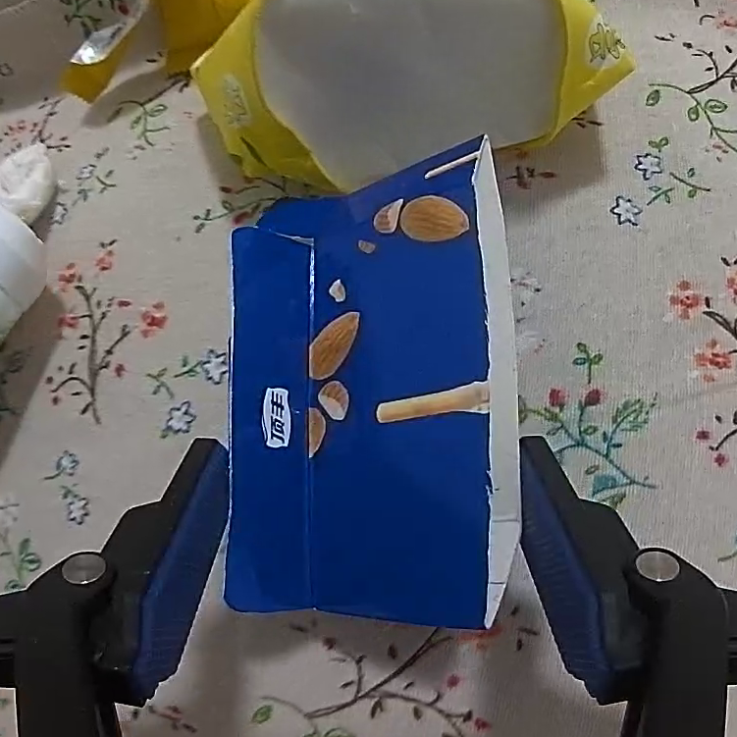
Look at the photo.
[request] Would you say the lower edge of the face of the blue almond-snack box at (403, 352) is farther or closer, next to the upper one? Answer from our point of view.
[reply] Closer
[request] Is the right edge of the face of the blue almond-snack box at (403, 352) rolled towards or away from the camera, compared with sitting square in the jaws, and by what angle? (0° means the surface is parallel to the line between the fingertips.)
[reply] 35° towards
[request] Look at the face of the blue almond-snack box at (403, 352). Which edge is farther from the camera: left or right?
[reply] Left
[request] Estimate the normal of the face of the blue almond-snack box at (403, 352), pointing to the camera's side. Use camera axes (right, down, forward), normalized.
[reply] (-0.57, -0.19, -0.80)
